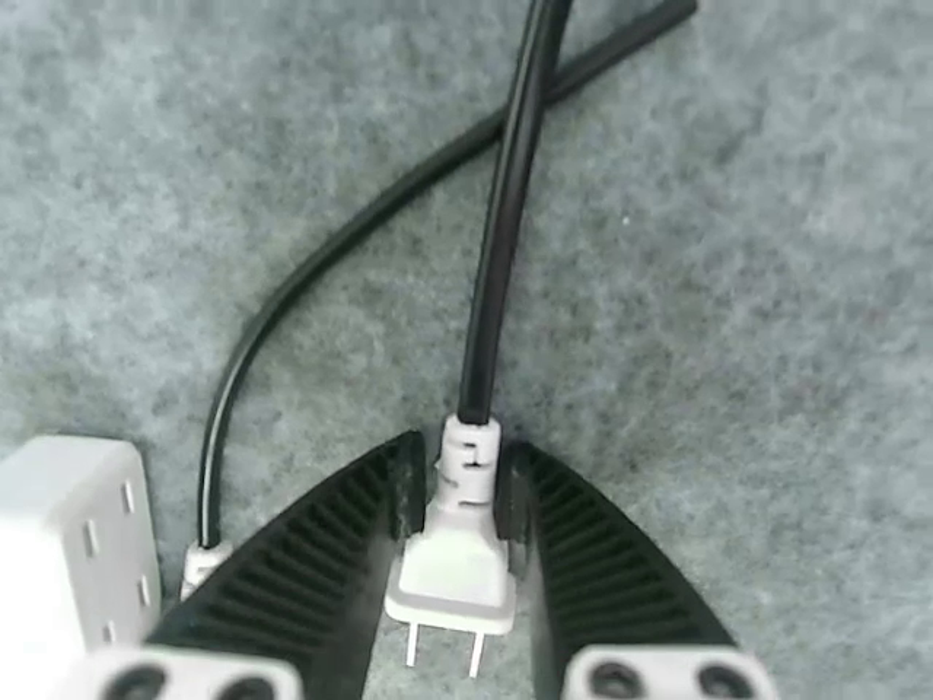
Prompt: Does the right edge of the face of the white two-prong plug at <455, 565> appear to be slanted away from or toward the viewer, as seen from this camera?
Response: Toward the viewer.

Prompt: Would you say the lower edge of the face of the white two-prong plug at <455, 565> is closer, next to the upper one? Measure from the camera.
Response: No.

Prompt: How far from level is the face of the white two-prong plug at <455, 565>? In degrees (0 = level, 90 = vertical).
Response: 5 deg.

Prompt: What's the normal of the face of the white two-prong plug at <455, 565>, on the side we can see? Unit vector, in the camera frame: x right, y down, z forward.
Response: x=-0.10, y=0.30, z=-0.95

